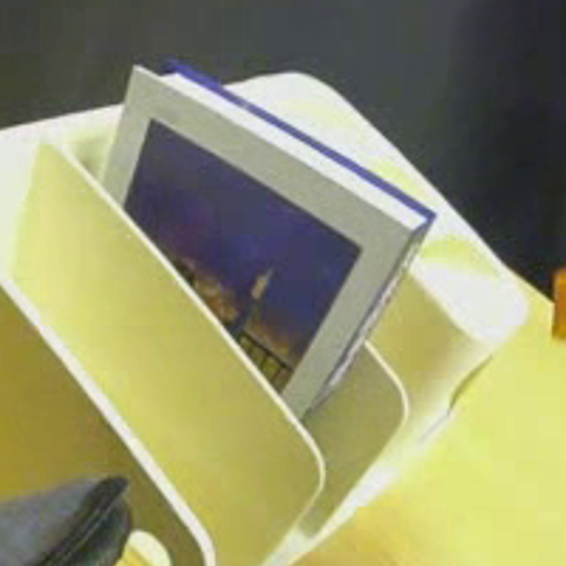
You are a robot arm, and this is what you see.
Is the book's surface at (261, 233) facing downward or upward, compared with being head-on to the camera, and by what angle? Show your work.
Normal (right, down, forward): (-0.54, 0.26, -0.80)
Result: Down by 16 degrees
